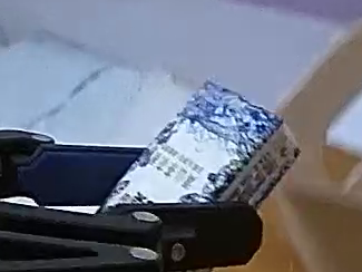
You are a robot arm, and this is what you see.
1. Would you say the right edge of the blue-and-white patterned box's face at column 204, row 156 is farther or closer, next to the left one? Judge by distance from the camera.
closer
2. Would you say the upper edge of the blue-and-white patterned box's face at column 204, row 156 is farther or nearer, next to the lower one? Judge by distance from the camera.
farther
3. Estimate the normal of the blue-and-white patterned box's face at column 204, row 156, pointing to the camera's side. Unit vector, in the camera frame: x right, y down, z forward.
(-0.44, -0.67, -0.60)
